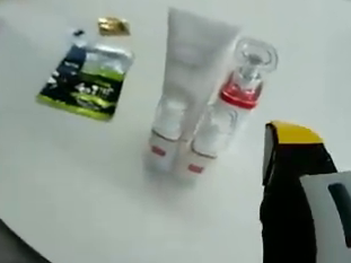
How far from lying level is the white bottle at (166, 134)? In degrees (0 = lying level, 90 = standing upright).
81 deg.

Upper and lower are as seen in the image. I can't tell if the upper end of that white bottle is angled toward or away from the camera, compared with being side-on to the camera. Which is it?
Toward.

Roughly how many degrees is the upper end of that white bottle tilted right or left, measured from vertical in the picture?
Right by 12 deg.

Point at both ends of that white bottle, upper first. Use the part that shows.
(173, 98) and (157, 170)

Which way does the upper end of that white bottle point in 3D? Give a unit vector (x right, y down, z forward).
x=0.15, y=-0.66, z=-0.74

